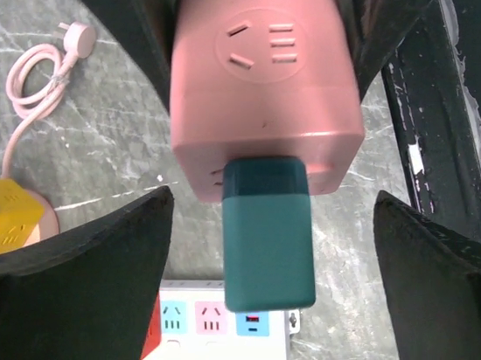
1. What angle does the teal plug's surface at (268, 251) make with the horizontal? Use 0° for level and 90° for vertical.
22°
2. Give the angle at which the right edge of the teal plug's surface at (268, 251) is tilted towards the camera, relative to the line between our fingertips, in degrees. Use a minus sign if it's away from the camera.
-3
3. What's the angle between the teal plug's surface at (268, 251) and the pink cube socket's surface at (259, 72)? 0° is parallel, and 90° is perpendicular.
3°
